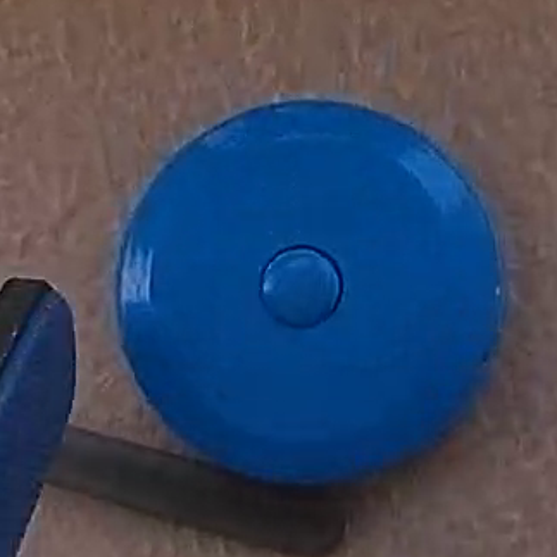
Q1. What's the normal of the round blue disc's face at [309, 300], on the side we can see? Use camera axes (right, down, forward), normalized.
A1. (-0.18, -0.12, -0.98)

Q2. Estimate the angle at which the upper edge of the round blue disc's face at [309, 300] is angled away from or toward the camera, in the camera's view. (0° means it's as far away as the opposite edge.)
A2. Away by 6°

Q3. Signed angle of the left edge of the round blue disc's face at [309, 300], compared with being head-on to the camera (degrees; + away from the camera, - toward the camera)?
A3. 9

